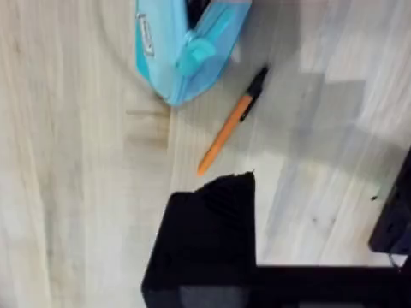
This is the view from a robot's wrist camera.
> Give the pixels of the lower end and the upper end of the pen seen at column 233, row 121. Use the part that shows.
column 197, row 174 and column 269, row 67
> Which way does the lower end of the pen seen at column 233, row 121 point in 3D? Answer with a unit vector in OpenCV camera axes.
[-0.50, 0.76, 0.42]
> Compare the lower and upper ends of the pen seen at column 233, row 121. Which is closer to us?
Upper
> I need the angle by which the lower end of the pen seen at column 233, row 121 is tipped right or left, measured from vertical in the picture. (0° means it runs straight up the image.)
Left by 34°
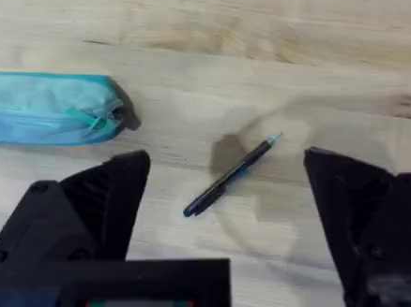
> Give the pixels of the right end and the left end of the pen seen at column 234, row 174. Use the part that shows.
column 281, row 131 and column 185, row 217
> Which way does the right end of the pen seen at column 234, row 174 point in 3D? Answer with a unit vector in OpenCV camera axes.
[0.72, -0.67, -0.18]
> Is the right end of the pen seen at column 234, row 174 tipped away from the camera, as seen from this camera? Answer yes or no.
No
